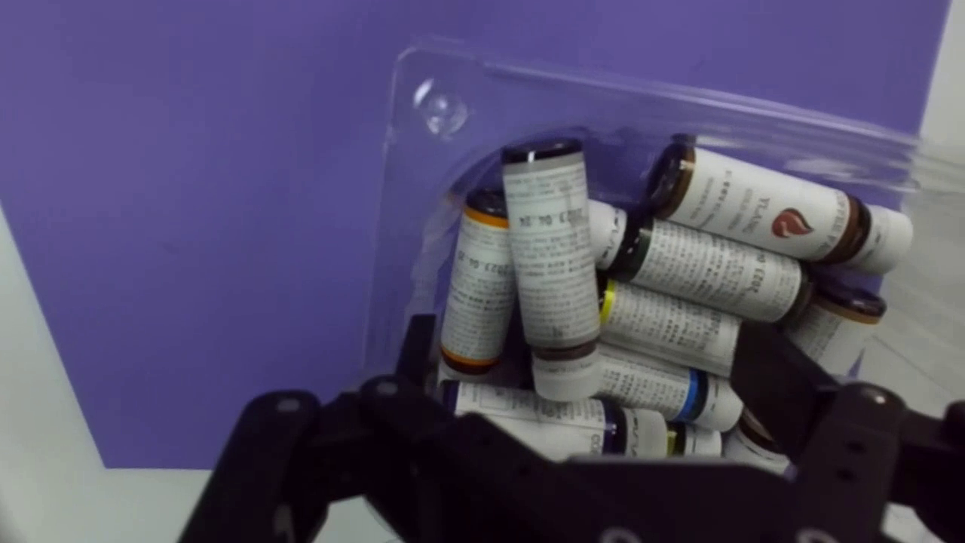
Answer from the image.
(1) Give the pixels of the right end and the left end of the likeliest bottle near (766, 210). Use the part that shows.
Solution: (905, 253) and (649, 174)
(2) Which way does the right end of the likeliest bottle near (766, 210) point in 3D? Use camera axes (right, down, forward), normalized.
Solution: (0.96, 0.28, 0.05)
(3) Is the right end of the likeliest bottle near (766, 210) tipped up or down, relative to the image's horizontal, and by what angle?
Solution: 17 degrees down
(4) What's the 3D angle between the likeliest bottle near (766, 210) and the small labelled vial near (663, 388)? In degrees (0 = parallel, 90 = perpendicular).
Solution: 2 degrees
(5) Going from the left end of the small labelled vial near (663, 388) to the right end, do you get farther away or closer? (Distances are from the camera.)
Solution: farther away
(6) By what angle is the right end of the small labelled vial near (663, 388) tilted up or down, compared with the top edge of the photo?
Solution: 16 degrees down
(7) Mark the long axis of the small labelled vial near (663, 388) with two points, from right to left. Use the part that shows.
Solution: (741, 411) and (591, 367)
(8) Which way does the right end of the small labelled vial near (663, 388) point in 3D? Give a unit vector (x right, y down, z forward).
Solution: (0.95, 0.29, 0.07)
